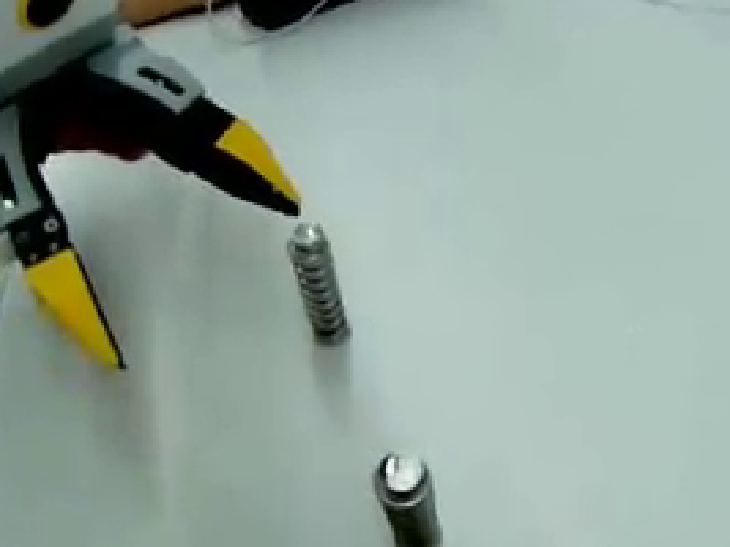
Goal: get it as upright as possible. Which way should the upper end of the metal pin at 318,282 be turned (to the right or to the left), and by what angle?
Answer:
turn it 1° left
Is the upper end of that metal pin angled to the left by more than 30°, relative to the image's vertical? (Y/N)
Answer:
N
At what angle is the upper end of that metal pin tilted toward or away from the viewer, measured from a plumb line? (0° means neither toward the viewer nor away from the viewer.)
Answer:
0°
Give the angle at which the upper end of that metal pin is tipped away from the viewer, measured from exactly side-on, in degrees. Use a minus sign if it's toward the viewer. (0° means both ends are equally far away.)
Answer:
-47
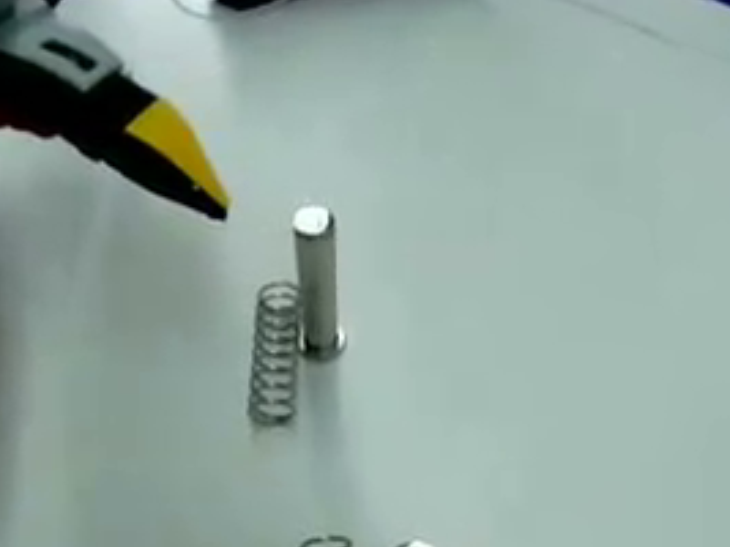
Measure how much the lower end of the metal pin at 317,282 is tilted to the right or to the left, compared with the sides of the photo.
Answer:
4° right
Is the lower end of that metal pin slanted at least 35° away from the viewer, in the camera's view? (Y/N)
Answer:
Y
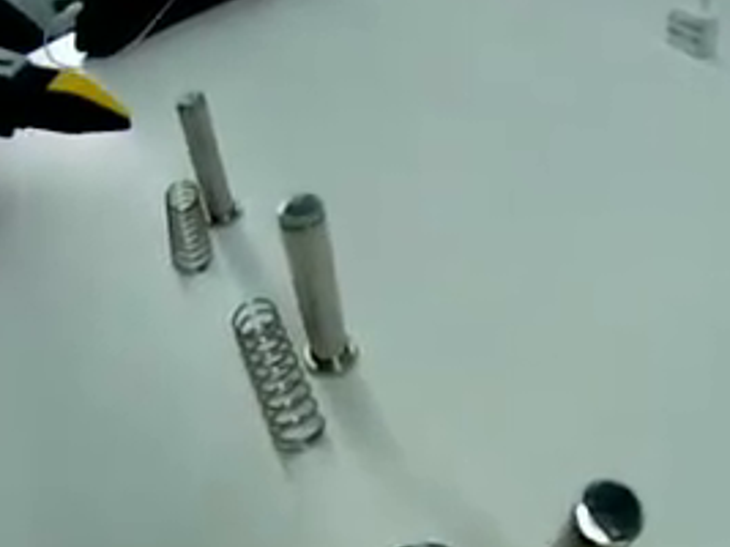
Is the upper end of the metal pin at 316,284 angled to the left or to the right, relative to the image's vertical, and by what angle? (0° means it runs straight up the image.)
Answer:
11° left
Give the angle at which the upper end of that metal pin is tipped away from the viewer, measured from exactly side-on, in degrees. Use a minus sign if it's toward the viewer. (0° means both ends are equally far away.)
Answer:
-45
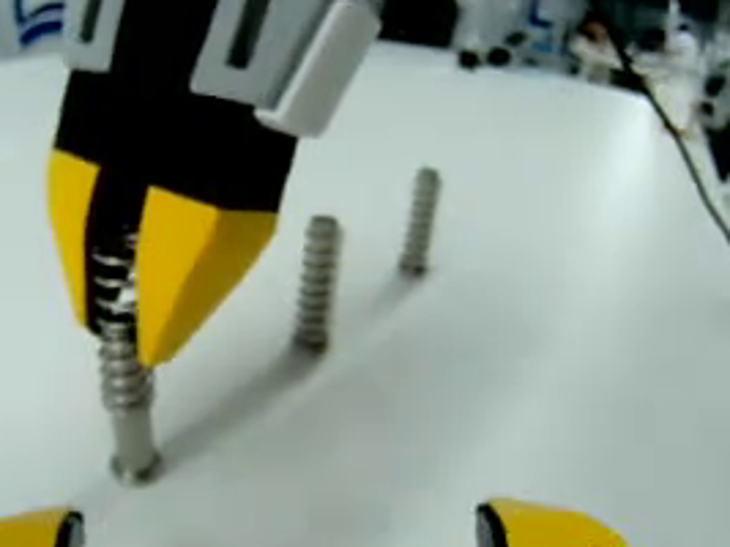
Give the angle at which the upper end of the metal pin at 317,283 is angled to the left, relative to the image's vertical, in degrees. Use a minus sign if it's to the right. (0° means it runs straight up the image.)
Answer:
-7
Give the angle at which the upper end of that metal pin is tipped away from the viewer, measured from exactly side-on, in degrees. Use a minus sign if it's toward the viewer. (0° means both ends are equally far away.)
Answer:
-29
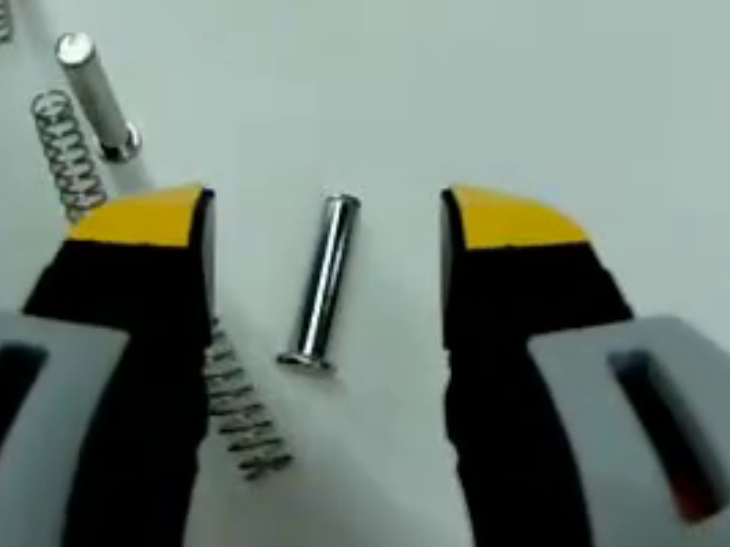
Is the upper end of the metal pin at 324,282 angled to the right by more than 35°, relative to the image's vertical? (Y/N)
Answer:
N
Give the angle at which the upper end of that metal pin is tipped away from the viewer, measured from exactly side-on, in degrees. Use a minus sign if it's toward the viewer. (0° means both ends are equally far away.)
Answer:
21
